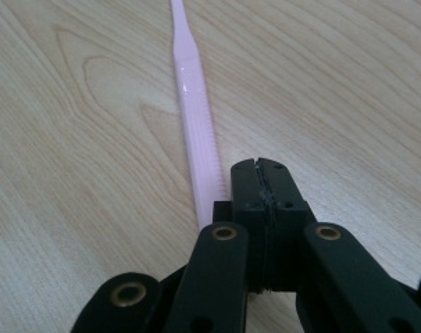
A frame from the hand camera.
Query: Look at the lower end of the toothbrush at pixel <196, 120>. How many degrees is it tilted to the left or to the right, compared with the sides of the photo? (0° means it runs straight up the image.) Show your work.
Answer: Ends: lower <215, 227>; upper <176, 0>
Result: 10 degrees right
